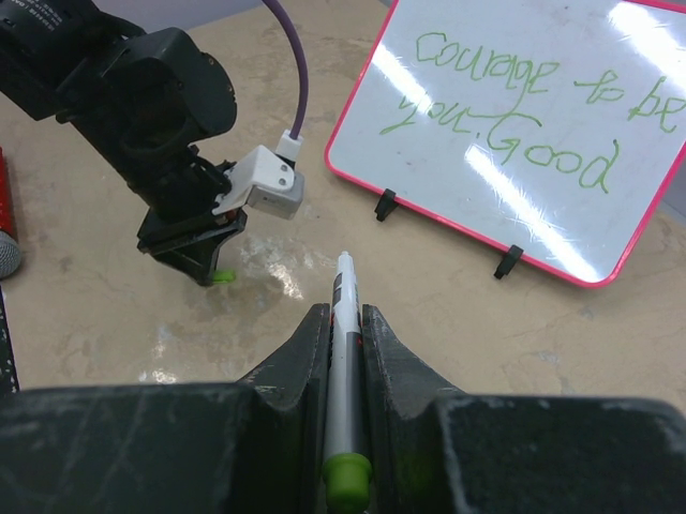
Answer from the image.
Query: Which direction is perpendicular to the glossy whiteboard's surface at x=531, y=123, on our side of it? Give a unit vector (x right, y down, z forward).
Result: (-0.37, -0.06, -0.93)
